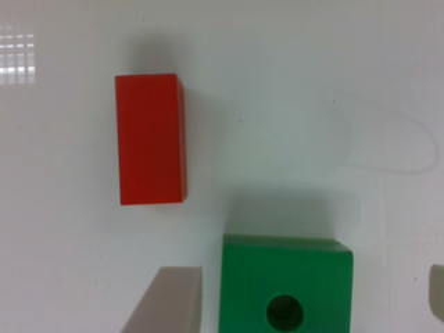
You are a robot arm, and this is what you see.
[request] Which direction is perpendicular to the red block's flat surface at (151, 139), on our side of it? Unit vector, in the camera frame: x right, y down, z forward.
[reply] (0.03, 0.05, -1.00)
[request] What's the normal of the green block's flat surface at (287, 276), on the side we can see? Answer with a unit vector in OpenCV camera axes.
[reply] (-0.03, 0.02, -1.00)
